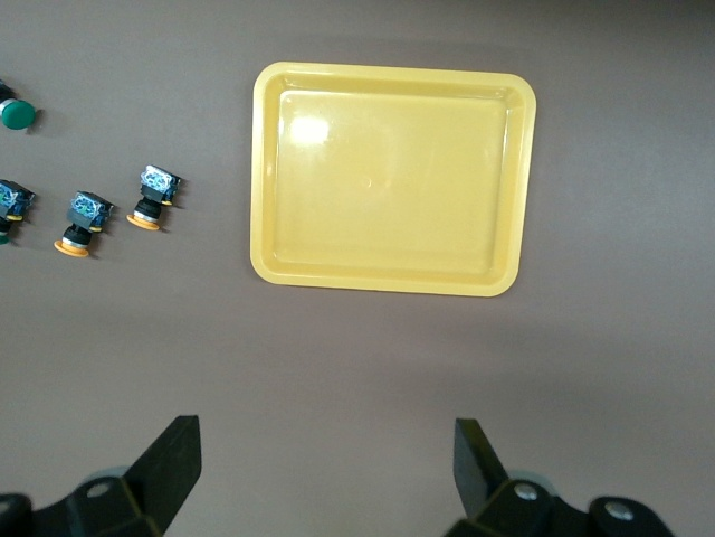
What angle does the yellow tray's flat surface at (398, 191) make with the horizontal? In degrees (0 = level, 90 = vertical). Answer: 0°.
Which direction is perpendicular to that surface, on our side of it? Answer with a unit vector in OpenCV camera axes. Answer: (-0.03, 0.15, -0.99)
